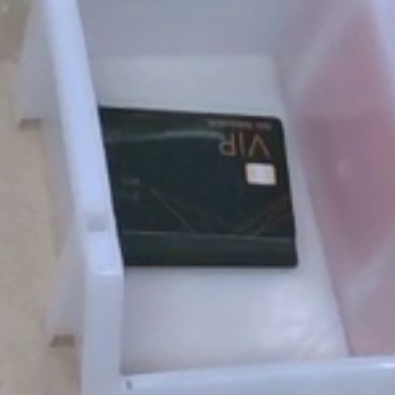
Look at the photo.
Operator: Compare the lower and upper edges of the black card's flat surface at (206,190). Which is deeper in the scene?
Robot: upper
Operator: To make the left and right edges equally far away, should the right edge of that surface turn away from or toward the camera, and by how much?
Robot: turn it 17° toward the camera
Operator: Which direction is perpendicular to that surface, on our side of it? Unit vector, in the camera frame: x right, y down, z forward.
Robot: x=0.24, y=-0.51, z=-0.83
